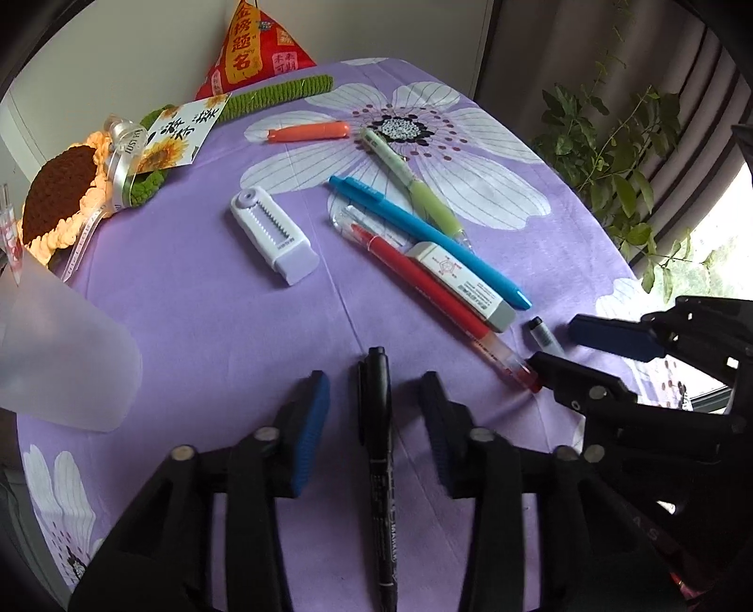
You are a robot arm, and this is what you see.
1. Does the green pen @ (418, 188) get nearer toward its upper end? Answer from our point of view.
No
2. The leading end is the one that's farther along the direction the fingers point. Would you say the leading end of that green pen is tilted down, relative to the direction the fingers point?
No
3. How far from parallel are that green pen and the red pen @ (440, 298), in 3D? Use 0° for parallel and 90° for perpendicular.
17 degrees
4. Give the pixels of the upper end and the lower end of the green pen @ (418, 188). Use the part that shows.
(361, 129) and (470, 252)
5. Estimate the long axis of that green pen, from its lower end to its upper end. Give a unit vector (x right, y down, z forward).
[-0.47, -0.82, 0.34]
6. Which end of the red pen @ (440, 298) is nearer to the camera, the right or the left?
The right end
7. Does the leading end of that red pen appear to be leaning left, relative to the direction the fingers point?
Yes
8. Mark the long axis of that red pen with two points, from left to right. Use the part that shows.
(335, 211) and (539, 390)
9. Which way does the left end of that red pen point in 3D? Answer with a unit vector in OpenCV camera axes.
[-0.71, -0.66, 0.26]
